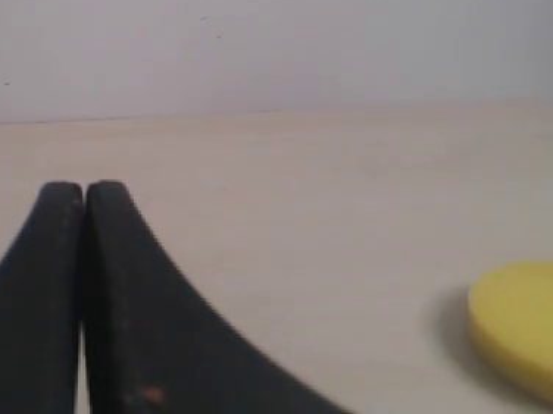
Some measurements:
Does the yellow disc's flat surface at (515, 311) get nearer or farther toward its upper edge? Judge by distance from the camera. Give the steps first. Normal (right, down, forward): [0.02, -0.86, -0.51]
Result: Farther.
